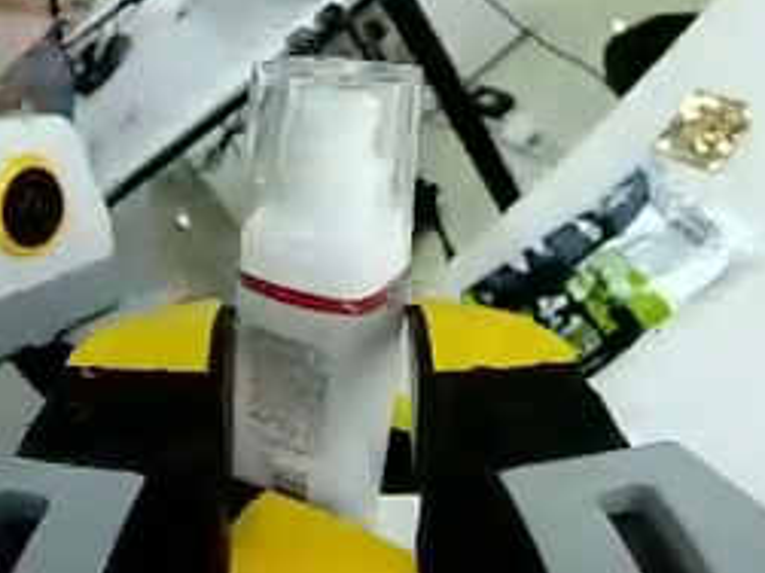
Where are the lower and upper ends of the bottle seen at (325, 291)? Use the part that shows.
(298, 518) and (349, 60)
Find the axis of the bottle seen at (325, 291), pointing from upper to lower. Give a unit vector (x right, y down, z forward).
[-0.11, 0.95, 0.30]
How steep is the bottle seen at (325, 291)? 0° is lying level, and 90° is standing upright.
47°.
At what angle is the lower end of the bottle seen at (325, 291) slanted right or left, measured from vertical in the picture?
Left by 6°.
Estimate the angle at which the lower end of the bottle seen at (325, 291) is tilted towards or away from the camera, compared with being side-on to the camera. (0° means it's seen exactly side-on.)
Away from the camera by 21°.
